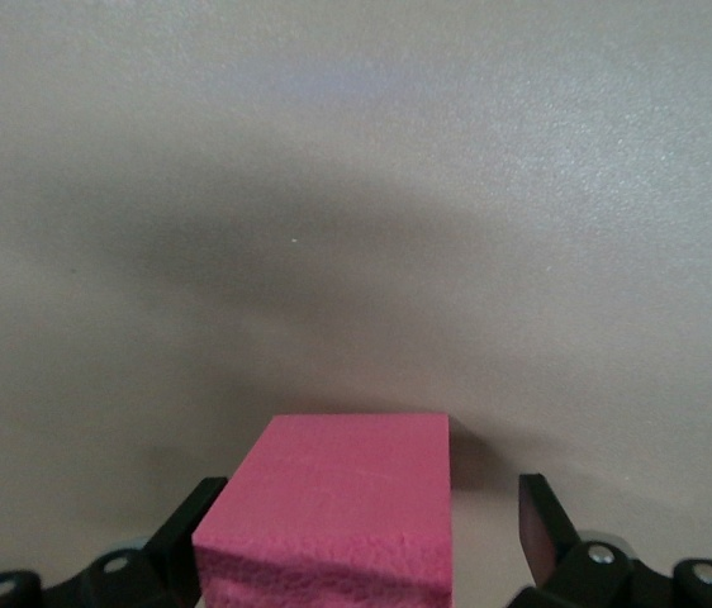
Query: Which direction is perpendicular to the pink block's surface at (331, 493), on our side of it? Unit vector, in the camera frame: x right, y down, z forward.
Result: x=-0.05, y=-0.97, z=-0.23
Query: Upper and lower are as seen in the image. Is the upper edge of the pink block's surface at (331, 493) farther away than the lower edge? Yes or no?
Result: yes
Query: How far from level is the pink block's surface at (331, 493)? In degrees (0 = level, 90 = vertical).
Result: 89°
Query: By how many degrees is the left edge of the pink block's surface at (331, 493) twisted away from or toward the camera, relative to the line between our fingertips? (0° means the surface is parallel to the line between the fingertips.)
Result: away from the camera by 1°
